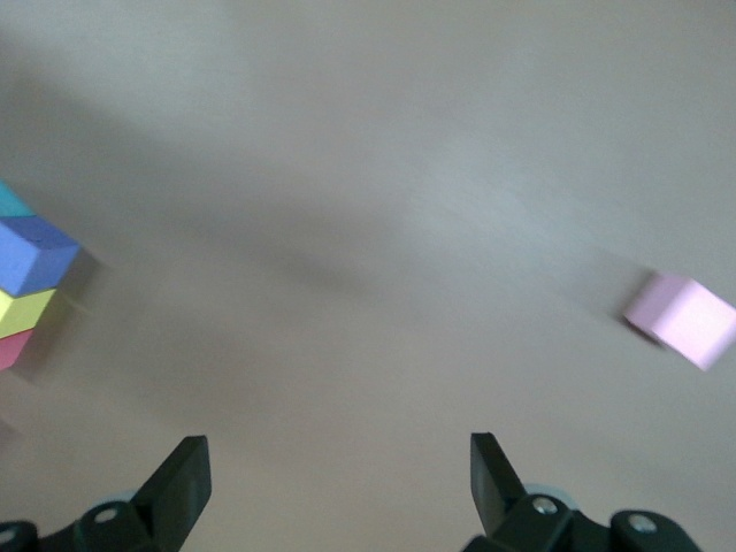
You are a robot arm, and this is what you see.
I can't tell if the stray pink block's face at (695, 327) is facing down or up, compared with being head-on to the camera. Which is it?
Down.
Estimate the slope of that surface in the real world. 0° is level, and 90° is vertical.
1°.
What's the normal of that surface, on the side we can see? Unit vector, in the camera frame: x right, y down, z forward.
[-0.10, 0.17, -0.98]
